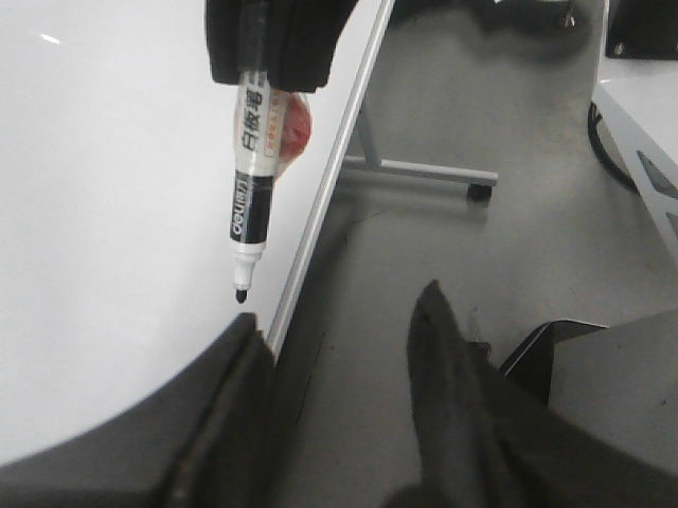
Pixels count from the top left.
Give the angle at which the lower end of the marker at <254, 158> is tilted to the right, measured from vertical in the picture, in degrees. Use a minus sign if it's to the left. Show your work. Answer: Ends: lower <248, 303>; upper <259, 0>
Result: -2
